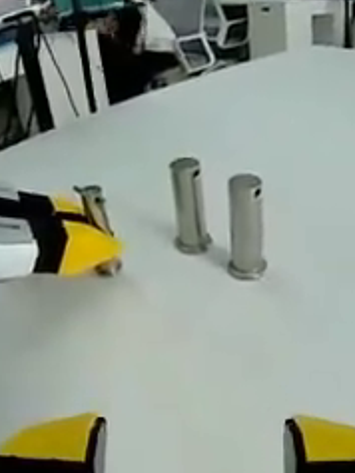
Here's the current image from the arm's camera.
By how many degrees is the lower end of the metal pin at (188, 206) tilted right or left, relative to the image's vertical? Right by 7 deg
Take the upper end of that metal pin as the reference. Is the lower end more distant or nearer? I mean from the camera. More distant
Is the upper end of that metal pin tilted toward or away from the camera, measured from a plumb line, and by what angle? Away from the camera by 1 deg
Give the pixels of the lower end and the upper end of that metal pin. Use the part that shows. (194, 254) and (183, 158)
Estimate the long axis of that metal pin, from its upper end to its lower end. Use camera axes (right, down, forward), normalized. x=0.12, y=0.83, z=0.54
